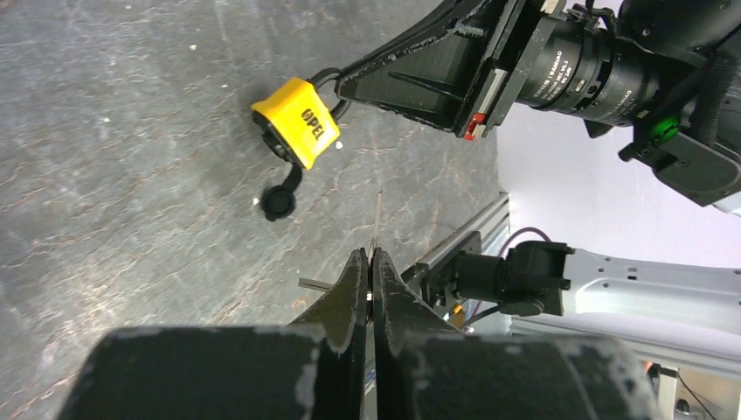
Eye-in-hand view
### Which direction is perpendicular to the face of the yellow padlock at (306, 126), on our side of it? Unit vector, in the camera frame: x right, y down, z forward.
[0.64, 0.31, -0.70]

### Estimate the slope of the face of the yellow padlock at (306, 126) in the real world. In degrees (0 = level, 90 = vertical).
20°

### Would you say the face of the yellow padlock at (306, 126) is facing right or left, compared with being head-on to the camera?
right

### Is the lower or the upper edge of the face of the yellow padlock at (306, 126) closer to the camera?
upper

